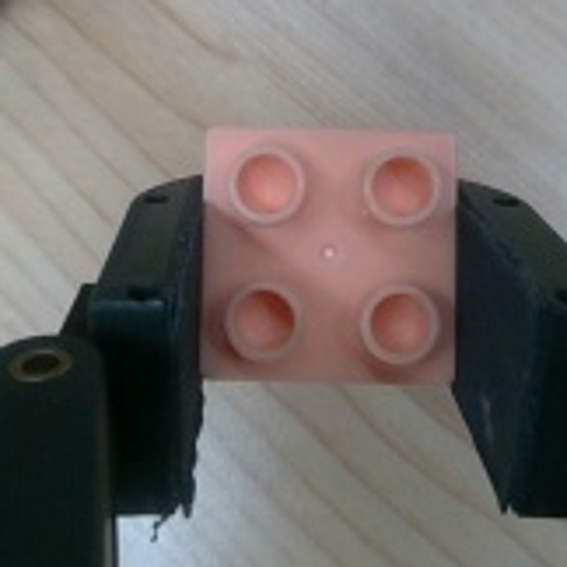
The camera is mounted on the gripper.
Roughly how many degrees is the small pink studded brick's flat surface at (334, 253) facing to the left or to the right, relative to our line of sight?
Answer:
4 degrees to the right
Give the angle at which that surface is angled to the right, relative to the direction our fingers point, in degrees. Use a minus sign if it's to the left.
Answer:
-3
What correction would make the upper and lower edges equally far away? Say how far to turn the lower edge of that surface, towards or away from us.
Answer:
turn it 2 degrees towards us
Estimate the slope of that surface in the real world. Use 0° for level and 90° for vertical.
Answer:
6 degrees
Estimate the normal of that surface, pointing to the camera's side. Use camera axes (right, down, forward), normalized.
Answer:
[0.00, 0.08, -1.00]
